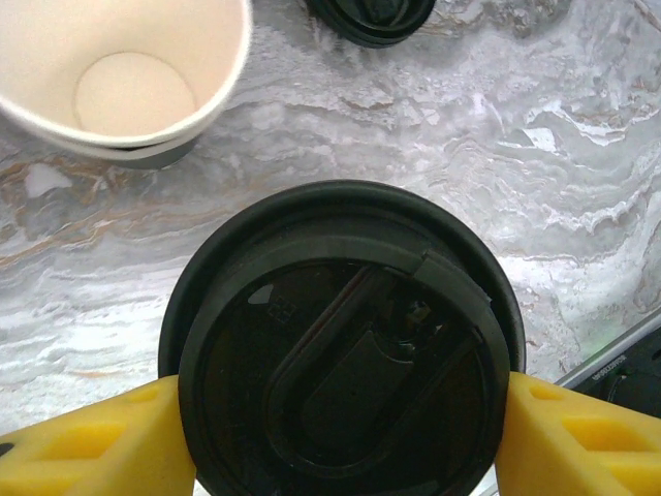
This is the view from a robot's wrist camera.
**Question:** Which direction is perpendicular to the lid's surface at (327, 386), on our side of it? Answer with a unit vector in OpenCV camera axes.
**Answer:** x=-0.06, y=0.15, z=-0.99

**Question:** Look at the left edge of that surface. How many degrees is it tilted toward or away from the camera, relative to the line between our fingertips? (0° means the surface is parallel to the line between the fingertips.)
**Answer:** Away by 2°

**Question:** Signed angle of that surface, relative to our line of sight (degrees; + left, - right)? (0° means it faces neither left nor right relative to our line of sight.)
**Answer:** 4

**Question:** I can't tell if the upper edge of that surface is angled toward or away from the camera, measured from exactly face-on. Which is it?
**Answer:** Toward

